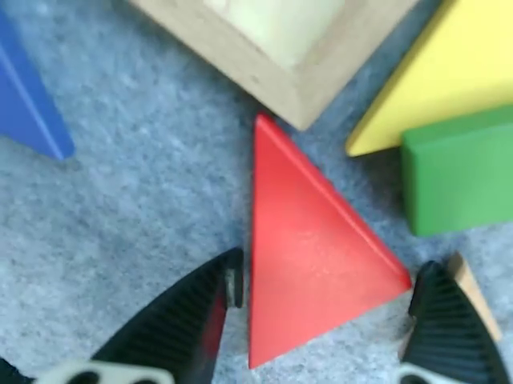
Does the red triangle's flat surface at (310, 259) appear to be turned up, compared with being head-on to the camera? no
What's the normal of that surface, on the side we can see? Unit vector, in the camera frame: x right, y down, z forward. (-0.05, 0.44, -0.90)
